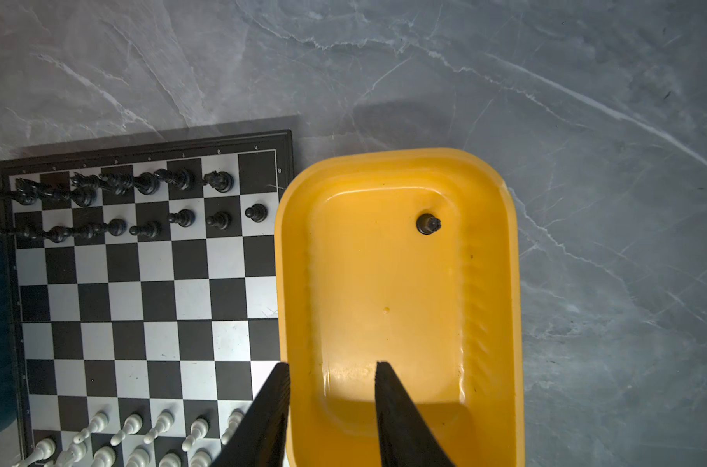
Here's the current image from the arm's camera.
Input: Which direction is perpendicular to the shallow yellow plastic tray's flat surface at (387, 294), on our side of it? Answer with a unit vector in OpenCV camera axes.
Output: (-0.03, 0.06, -1.00)
